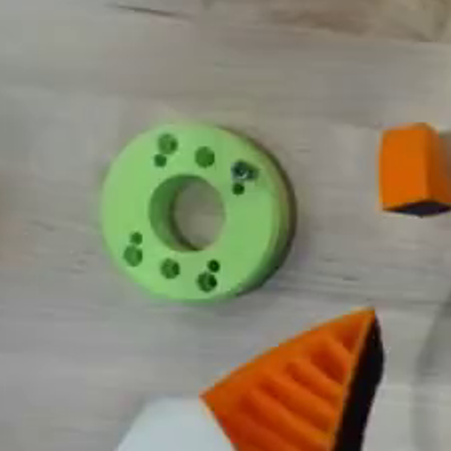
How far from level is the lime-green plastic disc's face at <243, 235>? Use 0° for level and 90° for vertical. 0 degrees
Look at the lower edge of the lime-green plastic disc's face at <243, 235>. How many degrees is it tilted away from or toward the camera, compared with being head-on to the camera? 0 degrees
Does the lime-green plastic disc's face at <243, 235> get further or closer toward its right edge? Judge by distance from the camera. closer
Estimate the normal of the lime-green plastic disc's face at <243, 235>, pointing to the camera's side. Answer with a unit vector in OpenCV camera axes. x=-0.41, y=-0.01, z=-0.91
